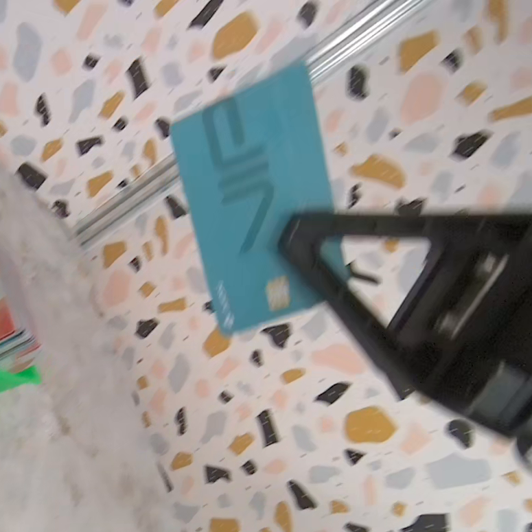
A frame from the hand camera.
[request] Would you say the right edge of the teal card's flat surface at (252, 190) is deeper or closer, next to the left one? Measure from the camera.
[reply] Deeper
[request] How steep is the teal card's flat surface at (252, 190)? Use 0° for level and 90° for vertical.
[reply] 82°
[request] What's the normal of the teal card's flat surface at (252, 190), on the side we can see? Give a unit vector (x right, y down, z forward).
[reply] x=0.19, y=-0.04, z=-0.98
